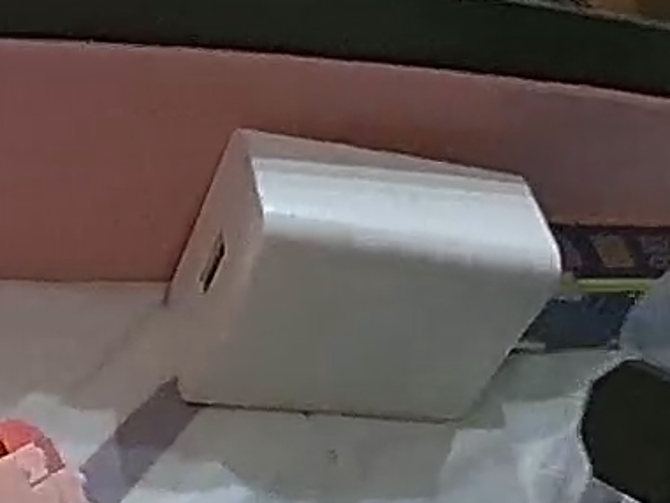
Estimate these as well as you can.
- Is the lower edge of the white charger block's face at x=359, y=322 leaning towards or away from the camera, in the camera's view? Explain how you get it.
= Normal (right, down, forward): [0.25, 0.66, -0.71]
Result: away from the camera
